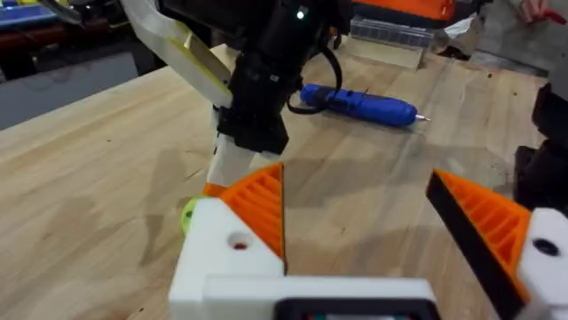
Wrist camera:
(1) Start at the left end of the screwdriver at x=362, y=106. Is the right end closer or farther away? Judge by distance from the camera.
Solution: Closer
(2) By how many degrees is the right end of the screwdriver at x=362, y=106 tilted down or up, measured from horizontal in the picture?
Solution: Down by 13°
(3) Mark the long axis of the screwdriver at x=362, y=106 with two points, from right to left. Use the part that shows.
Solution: x=429, y=121 and x=301, y=92
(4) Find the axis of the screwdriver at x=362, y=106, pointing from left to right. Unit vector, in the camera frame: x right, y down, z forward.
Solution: [0.89, 0.28, -0.35]
